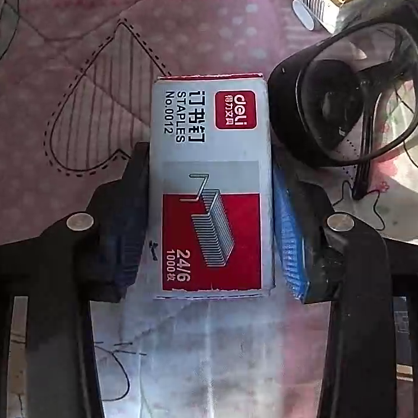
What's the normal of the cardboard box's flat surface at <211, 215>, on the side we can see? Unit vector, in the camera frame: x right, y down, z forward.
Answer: (-0.04, 0.02, -1.00)
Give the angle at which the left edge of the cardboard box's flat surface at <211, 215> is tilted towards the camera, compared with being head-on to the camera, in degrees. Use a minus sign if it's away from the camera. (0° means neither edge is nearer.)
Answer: -2
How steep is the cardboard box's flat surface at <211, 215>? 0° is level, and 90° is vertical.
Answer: 6 degrees.
